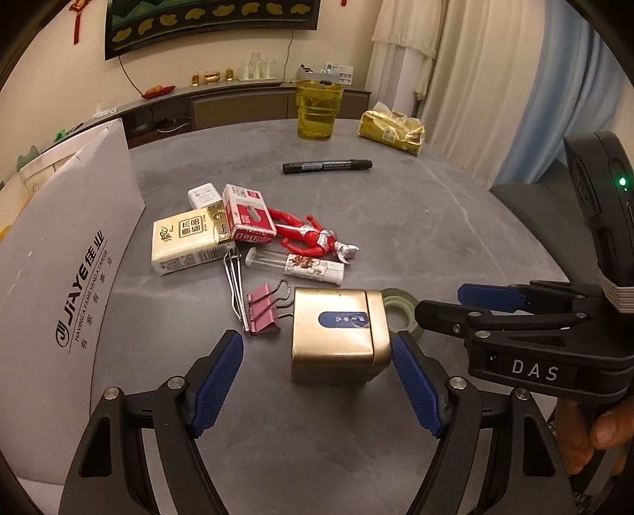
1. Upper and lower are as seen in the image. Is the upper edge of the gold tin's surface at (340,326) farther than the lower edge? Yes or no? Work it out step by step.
Normal (right, down, forward): [0.10, -0.67, -0.74]
Result: Yes.
